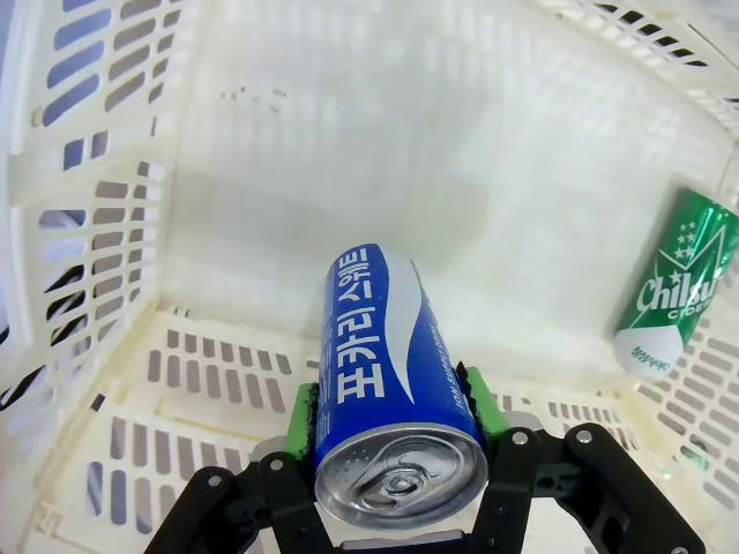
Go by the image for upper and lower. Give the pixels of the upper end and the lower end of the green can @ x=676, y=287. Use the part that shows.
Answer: x=712, y=199 and x=632, y=372
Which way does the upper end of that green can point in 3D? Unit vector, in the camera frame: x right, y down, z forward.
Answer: x=0.26, y=-0.89, z=-0.37
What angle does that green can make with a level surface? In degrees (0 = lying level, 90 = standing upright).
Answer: 2°
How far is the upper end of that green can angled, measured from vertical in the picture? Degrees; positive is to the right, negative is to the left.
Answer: 25
